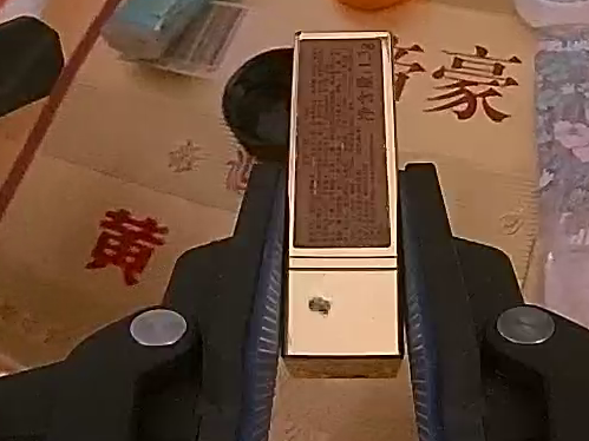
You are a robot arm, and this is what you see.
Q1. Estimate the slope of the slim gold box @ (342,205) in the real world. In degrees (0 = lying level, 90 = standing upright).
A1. 5°

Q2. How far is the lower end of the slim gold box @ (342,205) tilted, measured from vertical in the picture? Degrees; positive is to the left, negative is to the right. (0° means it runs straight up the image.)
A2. 1

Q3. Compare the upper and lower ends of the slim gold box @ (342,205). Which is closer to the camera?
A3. Lower

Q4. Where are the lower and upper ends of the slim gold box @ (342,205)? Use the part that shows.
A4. (338,376) and (346,32)

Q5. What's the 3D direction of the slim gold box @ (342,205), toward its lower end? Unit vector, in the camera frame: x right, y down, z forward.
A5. x=-0.05, y=0.93, z=-0.37

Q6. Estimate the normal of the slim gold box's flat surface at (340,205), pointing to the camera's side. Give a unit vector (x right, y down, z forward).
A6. x=-0.08, y=-0.37, z=-0.93

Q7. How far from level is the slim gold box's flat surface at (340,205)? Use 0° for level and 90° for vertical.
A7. 12°

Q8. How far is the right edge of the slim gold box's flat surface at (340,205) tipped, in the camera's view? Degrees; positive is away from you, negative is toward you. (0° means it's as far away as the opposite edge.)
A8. -2

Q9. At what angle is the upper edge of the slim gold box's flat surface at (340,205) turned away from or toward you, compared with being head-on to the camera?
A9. Away by 23°

